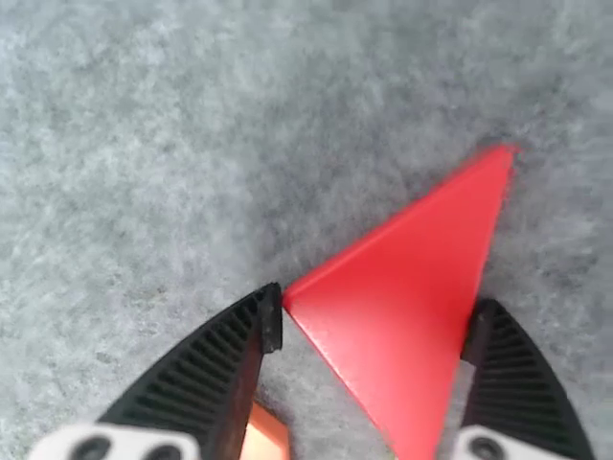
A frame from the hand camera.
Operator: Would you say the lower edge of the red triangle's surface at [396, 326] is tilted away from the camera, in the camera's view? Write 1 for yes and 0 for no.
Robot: 1
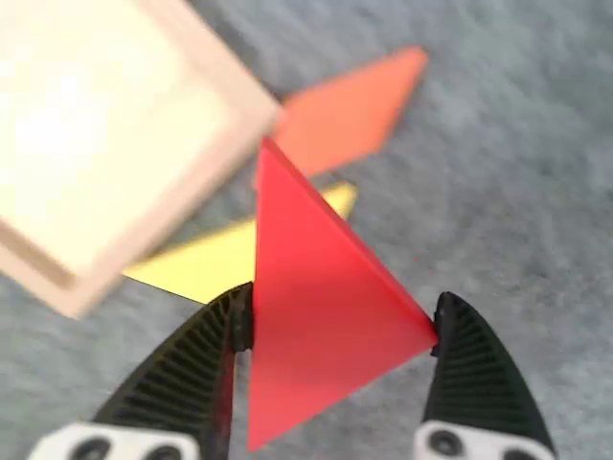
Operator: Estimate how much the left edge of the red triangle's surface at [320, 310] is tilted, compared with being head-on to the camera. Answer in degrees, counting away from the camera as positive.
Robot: 3
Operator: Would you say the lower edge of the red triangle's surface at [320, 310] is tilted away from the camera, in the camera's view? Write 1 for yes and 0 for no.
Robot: 1
